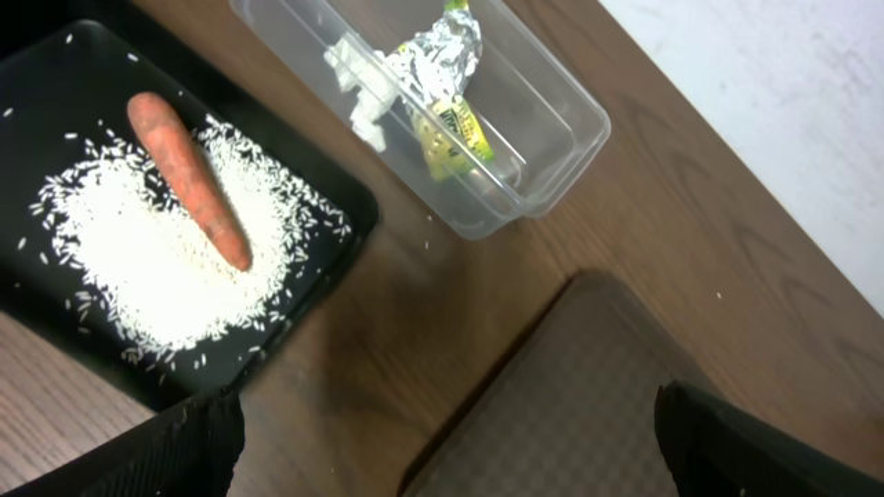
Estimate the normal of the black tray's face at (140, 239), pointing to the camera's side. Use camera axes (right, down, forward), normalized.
(0.36, -0.30, -0.88)

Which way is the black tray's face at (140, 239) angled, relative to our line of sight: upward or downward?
up

